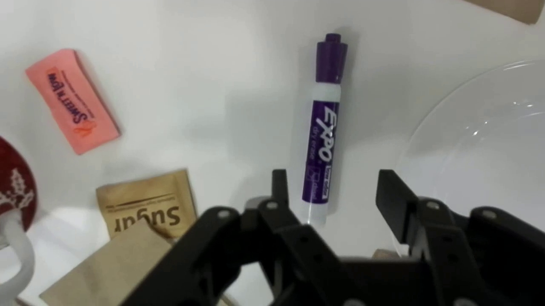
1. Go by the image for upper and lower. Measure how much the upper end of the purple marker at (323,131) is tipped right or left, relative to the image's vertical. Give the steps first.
Ends: upper (334,33); lower (312,224)
Result: Right by 7 deg.
